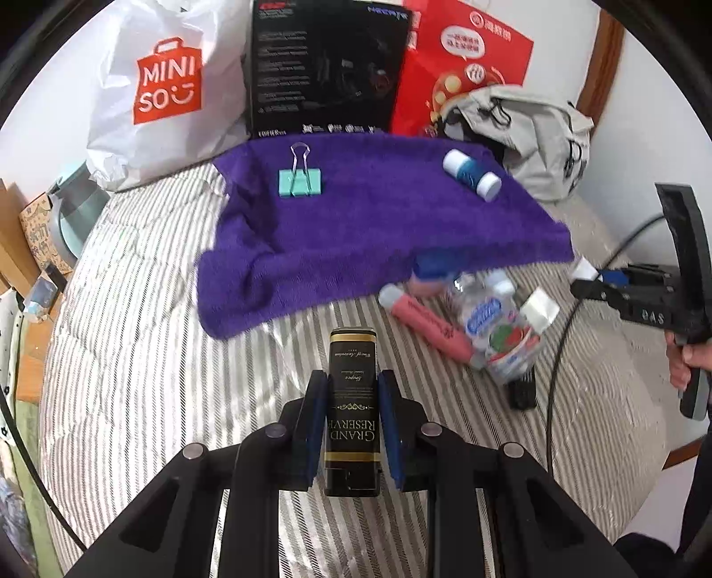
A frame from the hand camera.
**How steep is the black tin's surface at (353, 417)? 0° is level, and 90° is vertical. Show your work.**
Normal (right, down, forward): x=0.03, y=-0.57, z=-0.82
Up: x=0.11, y=-0.61, z=-0.79
Result: 5°.

